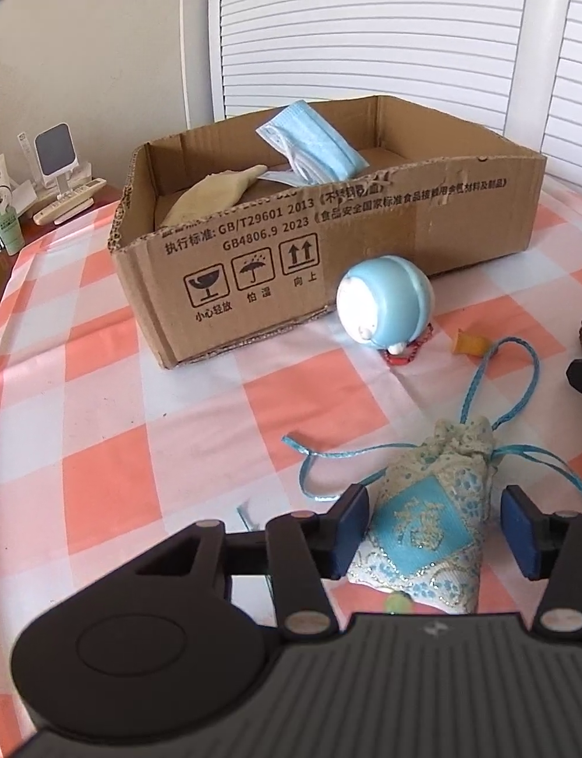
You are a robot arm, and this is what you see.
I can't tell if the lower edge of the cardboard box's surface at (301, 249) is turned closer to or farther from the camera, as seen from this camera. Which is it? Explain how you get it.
Normal (right, down, forward): (0.33, 0.65, -0.68)
Result: Farther.
